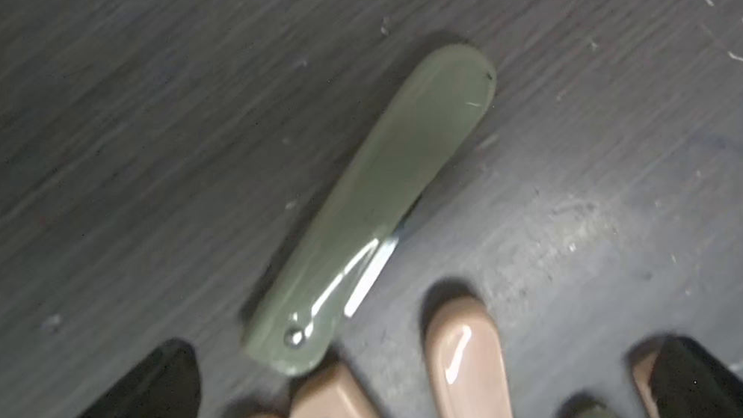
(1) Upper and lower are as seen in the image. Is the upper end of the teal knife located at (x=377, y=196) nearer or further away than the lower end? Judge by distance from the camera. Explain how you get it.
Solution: Ends: upper (x=471, y=45); lower (x=267, y=370)
Axis, lower to upper (right, down, forward): [0.55, -0.81, -0.19]
Result: Nearer.
